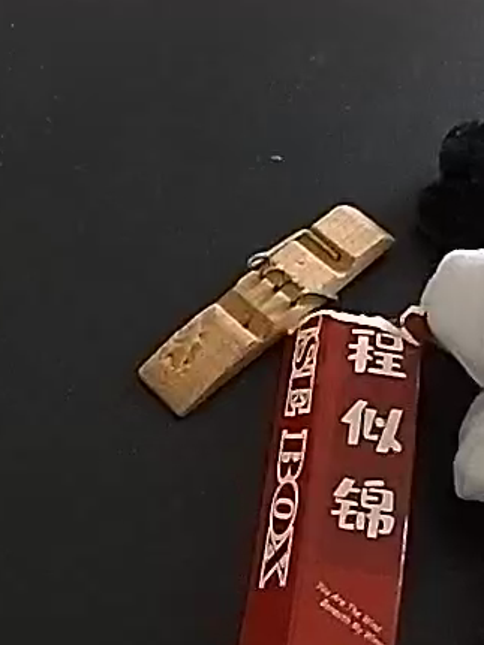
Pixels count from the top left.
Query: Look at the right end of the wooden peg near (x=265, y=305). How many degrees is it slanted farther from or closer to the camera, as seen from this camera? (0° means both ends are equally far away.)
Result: 25° farther from the camera
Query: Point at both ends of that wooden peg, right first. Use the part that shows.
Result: (x=373, y=213) and (x=156, y=397)
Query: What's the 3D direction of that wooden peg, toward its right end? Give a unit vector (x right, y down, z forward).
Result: (0.70, -0.60, 0.38)
